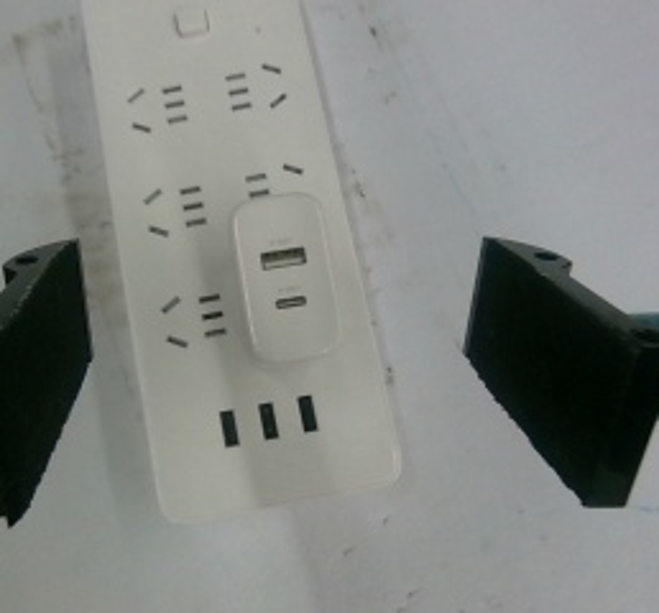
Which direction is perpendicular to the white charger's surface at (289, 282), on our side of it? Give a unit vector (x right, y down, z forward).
(0.11, -0.14, -0.98)
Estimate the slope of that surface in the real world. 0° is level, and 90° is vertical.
0°
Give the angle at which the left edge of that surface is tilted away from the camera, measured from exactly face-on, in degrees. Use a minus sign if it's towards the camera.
-2
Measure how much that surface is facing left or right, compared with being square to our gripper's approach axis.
left by 4°
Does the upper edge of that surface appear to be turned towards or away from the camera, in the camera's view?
away from the camera
